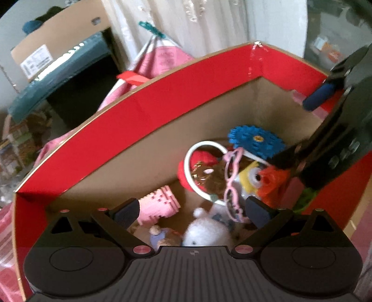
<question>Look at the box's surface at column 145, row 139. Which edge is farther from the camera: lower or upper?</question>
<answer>Lower</answer>
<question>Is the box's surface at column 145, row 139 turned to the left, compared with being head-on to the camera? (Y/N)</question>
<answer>N</answer>
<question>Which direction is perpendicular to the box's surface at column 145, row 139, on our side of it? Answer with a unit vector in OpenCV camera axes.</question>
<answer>(0.50, 0.60, -0.62)</answer>
